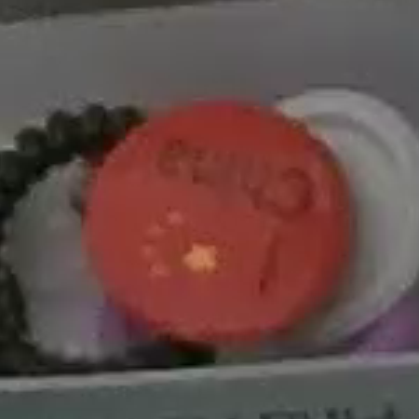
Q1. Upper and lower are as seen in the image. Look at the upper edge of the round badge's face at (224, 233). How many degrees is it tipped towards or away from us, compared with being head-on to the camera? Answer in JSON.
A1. {"direction": "away", "degrees": 20}

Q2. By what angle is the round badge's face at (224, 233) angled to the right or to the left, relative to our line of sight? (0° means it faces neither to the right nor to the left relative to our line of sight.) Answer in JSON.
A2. {"direction": "left", "degrees": 2}

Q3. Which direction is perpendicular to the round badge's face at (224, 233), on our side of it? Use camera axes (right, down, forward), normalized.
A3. x=-0.04, y=-0.36, z=-0.93

